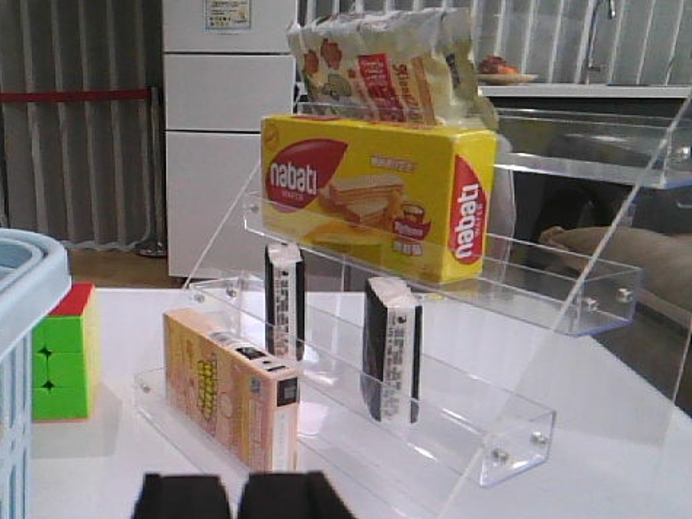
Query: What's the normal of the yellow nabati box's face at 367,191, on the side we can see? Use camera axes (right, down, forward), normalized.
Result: [-0.75, 0.17, -0.64]
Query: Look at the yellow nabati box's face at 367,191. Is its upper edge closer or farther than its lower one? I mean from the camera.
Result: Closer
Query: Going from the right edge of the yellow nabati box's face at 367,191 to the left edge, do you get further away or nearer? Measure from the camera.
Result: Further away
